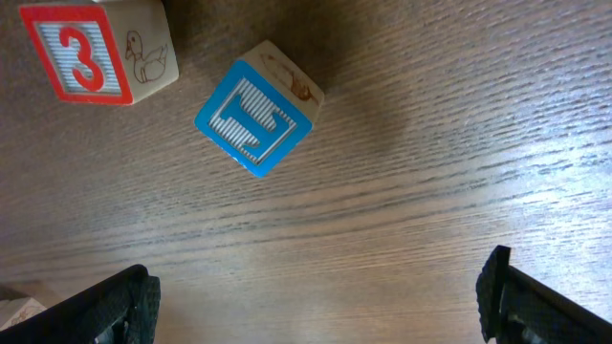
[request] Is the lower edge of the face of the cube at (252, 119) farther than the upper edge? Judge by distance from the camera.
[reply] yep
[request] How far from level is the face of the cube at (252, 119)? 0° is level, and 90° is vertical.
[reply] 1 degree
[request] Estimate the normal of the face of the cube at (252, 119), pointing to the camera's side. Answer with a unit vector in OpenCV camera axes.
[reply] (-0.18, 0.54, -0.82)
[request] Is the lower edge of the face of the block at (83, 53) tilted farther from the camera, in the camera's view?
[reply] yep
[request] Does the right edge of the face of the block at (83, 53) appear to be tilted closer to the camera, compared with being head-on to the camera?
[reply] yep
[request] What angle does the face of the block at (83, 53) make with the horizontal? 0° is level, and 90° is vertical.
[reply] 0 degrees
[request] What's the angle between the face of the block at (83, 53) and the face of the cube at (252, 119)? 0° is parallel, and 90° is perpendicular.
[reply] 1 degree
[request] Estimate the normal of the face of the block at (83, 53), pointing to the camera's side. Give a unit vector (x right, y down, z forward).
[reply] (-0.17, 0.54, -0.82)
